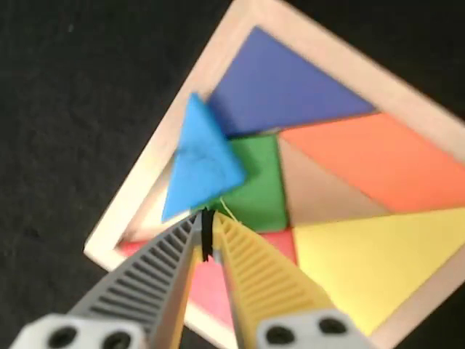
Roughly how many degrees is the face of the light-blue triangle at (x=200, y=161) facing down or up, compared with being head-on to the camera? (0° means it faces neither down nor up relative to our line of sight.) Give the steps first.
Normal (right, down, forward): (-0.18, 0.18, -0.97)
Result: 9° down
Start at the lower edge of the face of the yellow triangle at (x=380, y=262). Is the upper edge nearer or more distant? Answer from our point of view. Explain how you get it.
Normal (right, down, forward): (-0.13, 0.16, -0.98)
Result: nearer
